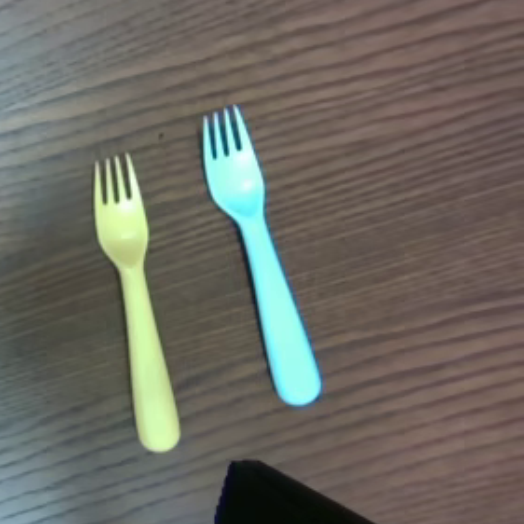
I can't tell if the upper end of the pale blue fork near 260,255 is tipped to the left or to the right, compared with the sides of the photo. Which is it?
Left.
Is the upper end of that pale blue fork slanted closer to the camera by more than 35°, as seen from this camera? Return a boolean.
False
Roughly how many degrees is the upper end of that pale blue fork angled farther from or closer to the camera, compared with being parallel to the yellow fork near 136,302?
3° closer.
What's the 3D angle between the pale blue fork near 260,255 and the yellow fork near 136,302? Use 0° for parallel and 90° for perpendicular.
8°.
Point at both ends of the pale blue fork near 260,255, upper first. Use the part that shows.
214,113 and 308,404
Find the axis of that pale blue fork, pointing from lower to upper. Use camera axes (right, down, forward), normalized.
x=-0.27, y=-0.93, z=-0.24
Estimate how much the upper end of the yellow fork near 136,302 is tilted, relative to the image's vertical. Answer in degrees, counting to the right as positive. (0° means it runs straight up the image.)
-10
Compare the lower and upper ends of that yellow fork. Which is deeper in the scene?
Lower.
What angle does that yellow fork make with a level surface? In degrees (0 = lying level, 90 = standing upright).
1°.
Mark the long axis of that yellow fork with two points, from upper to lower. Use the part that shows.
109,158 and 163,452
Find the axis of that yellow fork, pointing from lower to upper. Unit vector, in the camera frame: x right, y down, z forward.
x=-0.14, y=-0.97, z=-0.18
